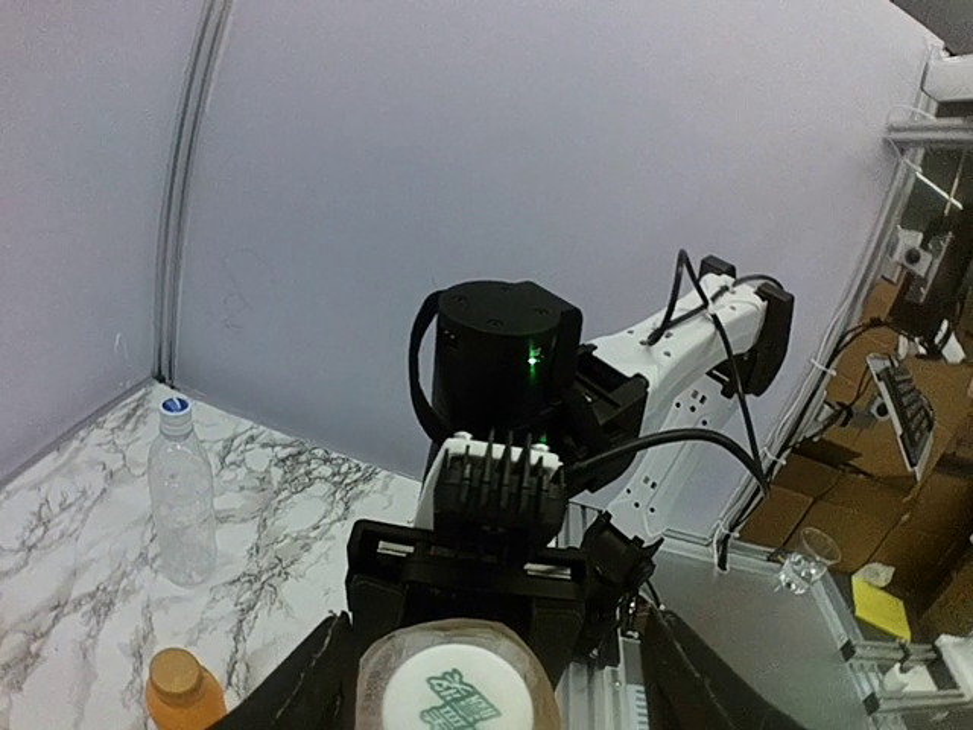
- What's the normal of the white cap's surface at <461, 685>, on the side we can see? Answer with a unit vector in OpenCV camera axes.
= x=0.12, y=-0.83, z=-0.54
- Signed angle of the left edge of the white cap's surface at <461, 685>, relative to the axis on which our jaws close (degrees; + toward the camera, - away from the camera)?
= 9
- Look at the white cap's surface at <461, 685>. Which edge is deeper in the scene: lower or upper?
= The upper edge
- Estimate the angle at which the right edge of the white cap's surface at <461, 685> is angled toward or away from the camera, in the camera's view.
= 5° away from the camera
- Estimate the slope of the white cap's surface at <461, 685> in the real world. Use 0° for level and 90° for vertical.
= 13°
